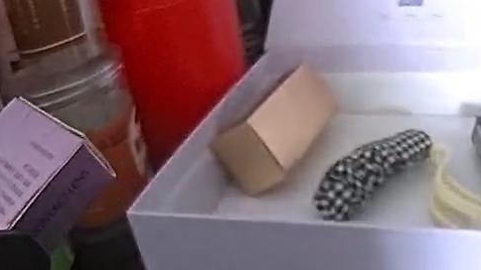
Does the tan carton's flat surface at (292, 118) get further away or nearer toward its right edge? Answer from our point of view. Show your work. Normal (right, down, forward): (0.67, -0.39, -0.63)
Result: further away
